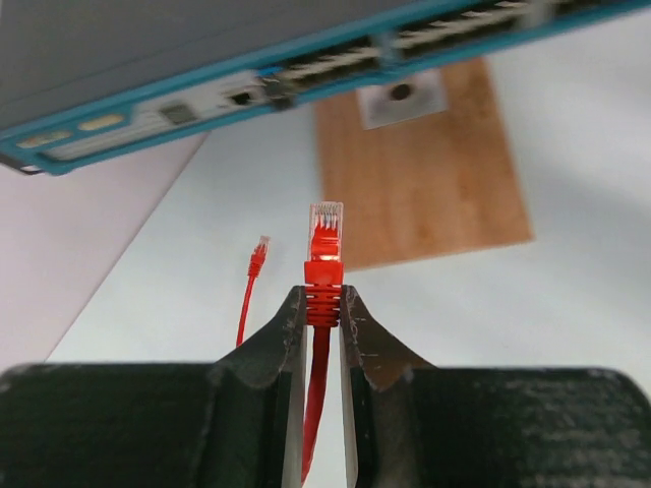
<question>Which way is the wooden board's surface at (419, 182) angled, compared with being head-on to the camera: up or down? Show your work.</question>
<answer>Normal (right, down, forward): (-0.30, -0.25, -0.92)
Result: up</answer>
